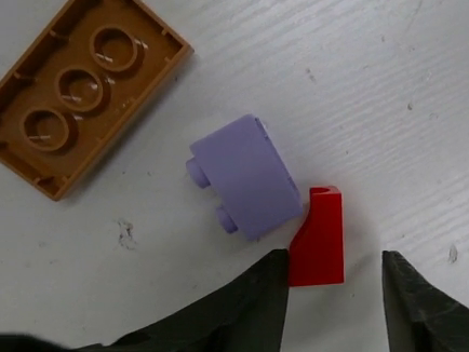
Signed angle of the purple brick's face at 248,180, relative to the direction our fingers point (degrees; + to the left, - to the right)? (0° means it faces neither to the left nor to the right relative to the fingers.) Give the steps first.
Normal (right, down, forward): x=-0.10, y=0.13, z=-0.99
Fingers: x=0.17, y=-0.72, z=0.67
Result: -12
